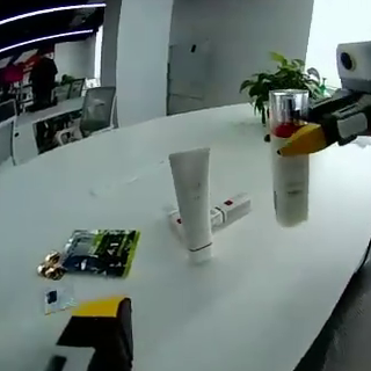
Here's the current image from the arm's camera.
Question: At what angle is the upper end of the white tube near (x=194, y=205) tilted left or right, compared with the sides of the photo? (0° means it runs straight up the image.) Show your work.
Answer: Ends: upper (x=189, y=148); lower (x=202, y=261)
Result: 6° left

